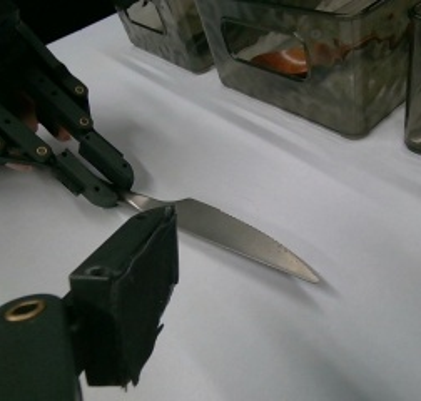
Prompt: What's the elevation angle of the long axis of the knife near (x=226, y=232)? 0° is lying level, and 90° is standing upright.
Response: 0°

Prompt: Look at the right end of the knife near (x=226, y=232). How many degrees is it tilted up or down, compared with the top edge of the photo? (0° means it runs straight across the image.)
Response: down by 24°

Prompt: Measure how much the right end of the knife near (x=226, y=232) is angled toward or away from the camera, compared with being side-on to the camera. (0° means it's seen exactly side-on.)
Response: toward the camera by 38°

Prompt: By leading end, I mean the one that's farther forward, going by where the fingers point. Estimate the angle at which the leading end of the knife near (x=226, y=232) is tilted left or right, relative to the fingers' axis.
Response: left by 54°

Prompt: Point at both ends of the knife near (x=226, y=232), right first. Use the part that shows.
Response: (x=322, y=275) and (x=127, y=187)

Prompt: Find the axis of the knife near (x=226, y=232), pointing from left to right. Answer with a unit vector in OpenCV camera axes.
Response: (0.72, 0.29, -0.63)

